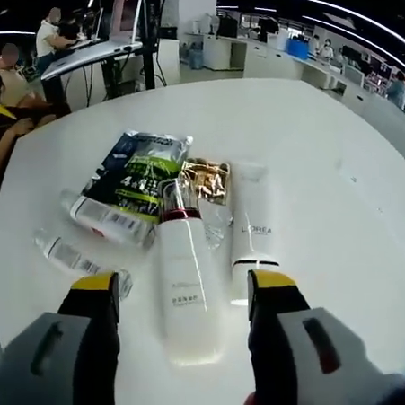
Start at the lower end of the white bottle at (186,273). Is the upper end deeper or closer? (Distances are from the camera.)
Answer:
deeper
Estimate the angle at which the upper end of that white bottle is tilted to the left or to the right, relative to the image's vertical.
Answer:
6° left
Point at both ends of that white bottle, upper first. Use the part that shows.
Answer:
(177,179) and (196,364)
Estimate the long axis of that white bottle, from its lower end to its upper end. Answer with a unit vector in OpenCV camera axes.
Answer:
x=-0.15, y=-0.81, z=0.57
